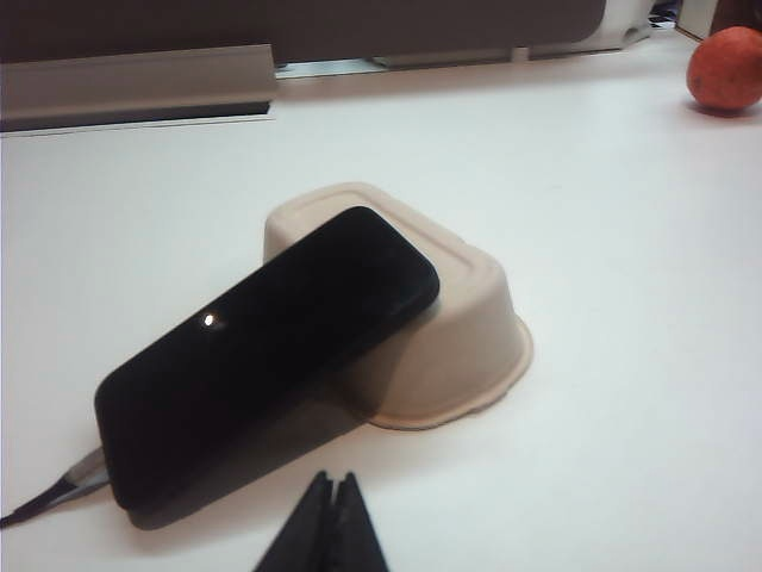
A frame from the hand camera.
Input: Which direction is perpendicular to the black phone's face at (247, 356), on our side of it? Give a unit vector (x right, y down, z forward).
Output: [-0.32, -0.58, -0.75]
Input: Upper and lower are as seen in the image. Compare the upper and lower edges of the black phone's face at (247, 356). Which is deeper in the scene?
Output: the upper edge
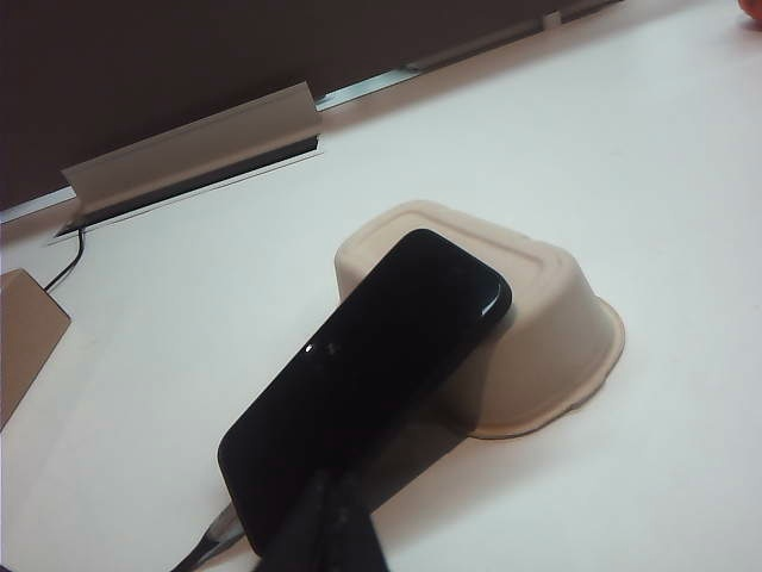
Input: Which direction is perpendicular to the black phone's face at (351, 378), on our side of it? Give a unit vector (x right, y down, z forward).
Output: [-0.54, -0.49, -0.68]
